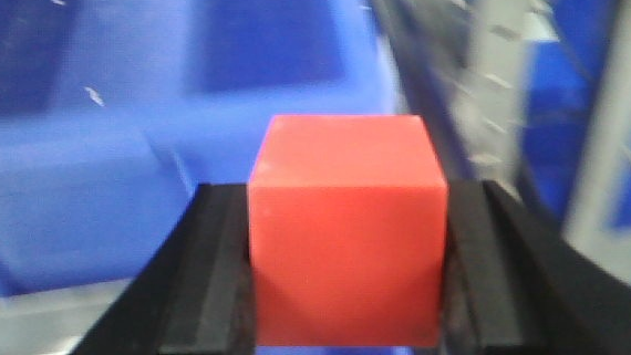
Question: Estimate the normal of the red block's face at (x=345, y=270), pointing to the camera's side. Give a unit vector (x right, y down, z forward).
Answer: [0.01, 0.51, -0.86]

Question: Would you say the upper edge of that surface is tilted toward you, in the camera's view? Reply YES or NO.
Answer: YES

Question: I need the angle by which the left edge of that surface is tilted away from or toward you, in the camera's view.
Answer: Toward by 5 deg

